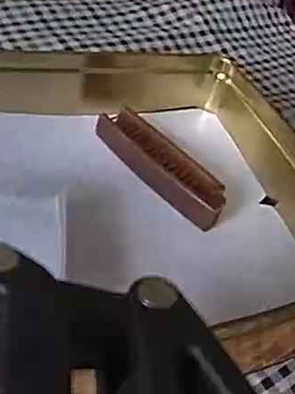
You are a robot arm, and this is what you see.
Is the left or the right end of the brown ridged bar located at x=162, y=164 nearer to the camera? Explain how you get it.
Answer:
Ends: right x=222, y=217; left x=100, y=113
Axis, left to right (right, down, forward): (0.69, 0.60, -0.40)
Result: Right
